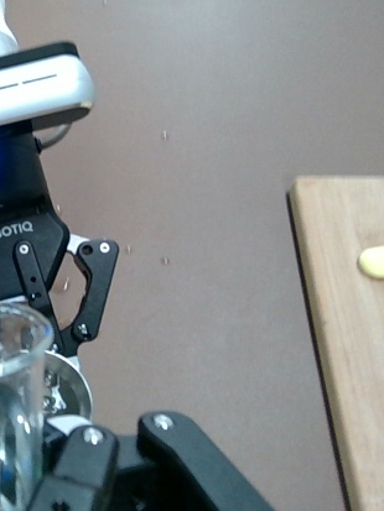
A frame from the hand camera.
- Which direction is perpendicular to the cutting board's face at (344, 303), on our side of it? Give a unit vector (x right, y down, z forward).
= x=0.12, y=-0.45, z=-0.88
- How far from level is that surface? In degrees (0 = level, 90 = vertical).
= 1°
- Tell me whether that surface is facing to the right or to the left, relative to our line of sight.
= right
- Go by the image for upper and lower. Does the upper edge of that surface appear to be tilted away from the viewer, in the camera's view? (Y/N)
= Y
